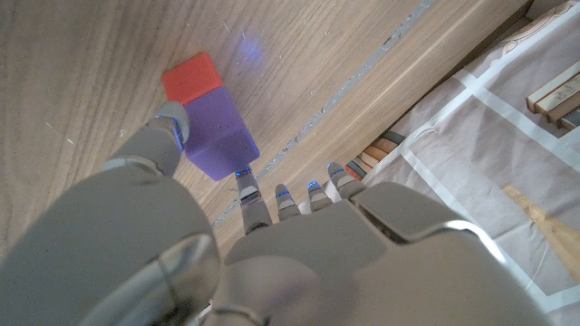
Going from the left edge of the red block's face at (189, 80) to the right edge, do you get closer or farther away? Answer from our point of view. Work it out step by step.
Normal (right, down, forward): [-0.13, -0.47, -0.87]
Result: closer

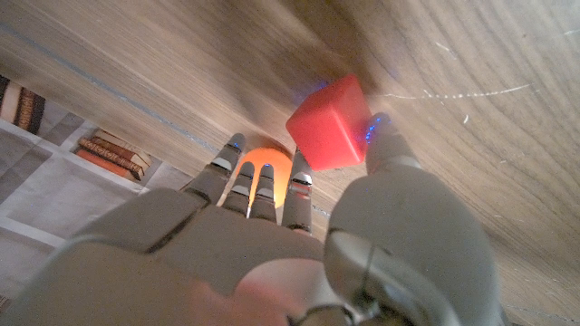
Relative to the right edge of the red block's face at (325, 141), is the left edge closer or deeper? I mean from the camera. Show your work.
Normal (right, down, forward): [-0.50, 0.66, -0.56]
Result: deeper

